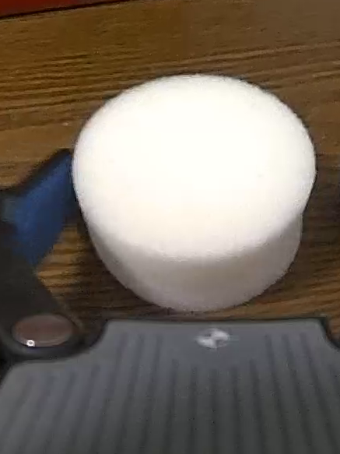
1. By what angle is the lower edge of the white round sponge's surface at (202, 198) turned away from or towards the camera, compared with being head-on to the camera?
towards by 10 deg
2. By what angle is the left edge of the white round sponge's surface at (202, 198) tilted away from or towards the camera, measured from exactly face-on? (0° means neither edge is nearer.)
towards by 6 deg
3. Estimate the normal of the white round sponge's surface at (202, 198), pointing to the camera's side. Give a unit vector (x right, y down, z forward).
x=0.05, y=-0.12, z=-0.99
